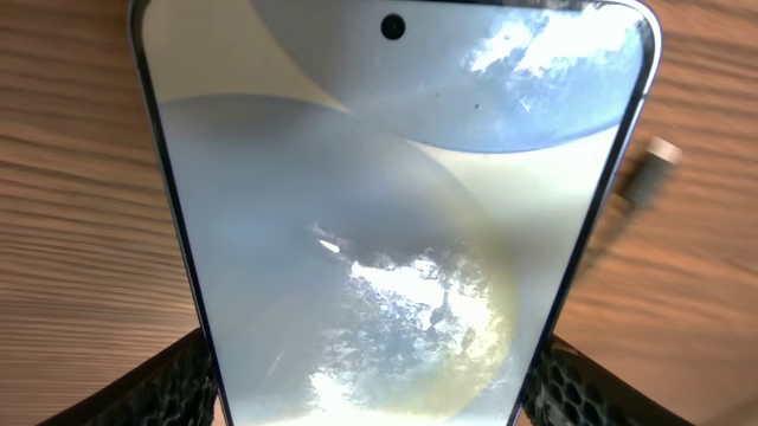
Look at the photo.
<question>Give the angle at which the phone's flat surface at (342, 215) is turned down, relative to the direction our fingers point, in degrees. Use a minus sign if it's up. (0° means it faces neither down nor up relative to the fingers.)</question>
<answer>1</answer>
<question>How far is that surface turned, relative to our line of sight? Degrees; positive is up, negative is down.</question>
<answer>-28</answer>
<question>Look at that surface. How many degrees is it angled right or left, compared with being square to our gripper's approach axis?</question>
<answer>0°</answer>
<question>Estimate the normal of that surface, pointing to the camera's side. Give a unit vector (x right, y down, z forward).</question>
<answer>[0.00, 0.46, -0.89]</answer>
